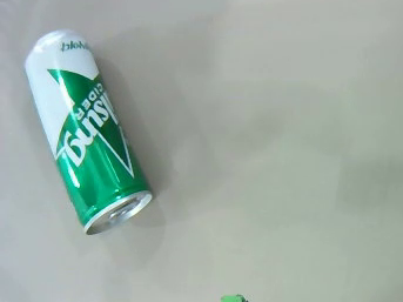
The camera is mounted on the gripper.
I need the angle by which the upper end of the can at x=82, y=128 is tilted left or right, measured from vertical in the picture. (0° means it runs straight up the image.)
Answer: 22 degrees left
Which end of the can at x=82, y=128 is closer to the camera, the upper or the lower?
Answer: lower
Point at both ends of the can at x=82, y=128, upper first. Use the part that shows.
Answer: x=49, y=33 and x=124, y=220
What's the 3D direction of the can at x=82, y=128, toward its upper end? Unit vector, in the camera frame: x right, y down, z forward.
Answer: (-0.47, -0.86, 0.21)
